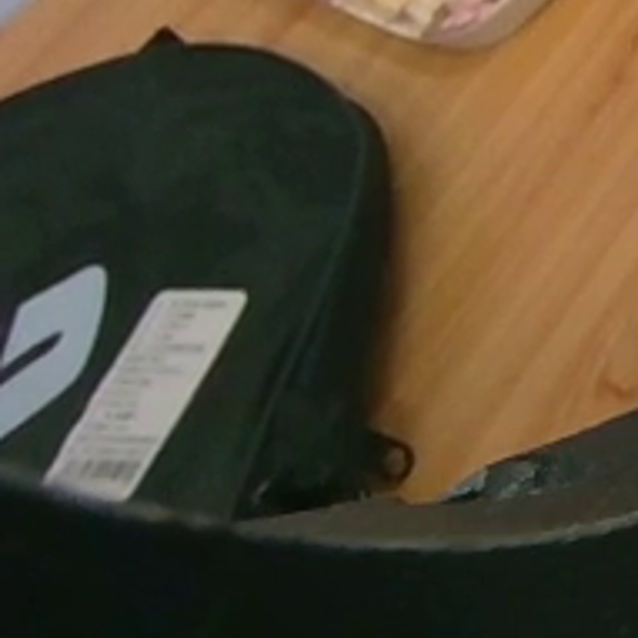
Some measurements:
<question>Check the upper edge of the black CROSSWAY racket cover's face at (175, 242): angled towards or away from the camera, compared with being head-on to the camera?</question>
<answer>Away</answer>
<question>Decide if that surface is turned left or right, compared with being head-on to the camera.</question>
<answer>Left</answer>
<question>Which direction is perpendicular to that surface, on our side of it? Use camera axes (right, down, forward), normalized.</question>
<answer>(-0.68, -0.40, -0.61)</answer>
